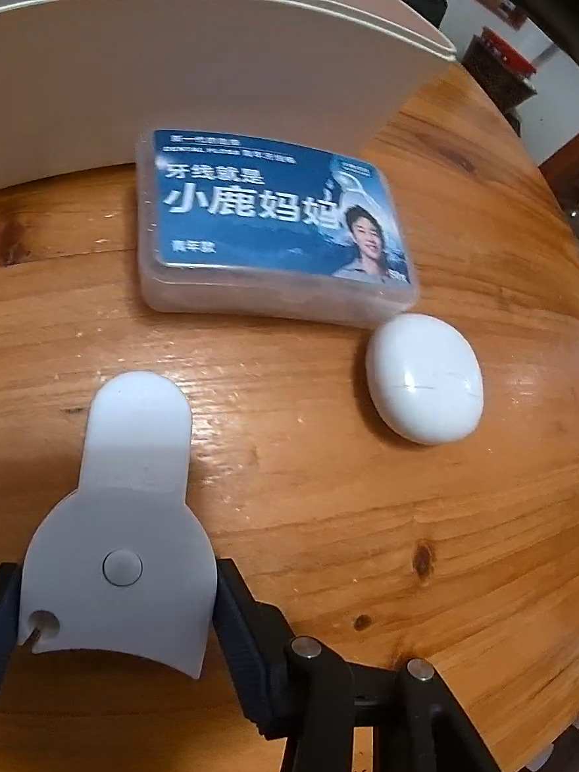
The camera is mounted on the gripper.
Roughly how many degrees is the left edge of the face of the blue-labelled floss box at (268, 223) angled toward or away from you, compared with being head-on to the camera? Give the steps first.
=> Normal (right, down, forward): x=0.37, y=-0.16, z=-0.91
Result: 22 deg toward
